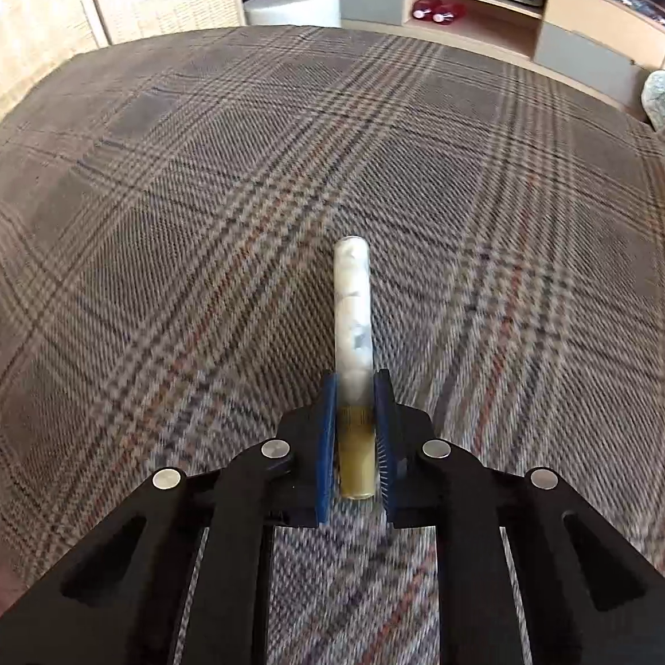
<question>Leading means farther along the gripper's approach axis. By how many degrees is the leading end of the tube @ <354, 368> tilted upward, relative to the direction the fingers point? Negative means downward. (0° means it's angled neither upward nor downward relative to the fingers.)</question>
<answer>50</answer>
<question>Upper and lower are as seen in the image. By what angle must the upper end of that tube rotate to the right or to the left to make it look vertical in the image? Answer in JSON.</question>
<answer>{"turn": "right", "degrees": 2}</answer>
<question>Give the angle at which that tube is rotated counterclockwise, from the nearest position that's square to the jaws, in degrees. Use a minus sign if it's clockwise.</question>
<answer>2</answer>
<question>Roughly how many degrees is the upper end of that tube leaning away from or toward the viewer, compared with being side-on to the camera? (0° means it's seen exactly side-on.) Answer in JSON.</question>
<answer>{"direction": "away", "degrees": 16}</answer>
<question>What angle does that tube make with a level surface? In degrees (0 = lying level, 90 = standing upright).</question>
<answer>3°</answer>
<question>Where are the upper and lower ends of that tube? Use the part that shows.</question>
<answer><349, 235> and <359, 500></answer>
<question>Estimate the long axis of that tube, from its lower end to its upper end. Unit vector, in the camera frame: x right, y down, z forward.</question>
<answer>(-0.01, -0.94, 0.34)</answer>
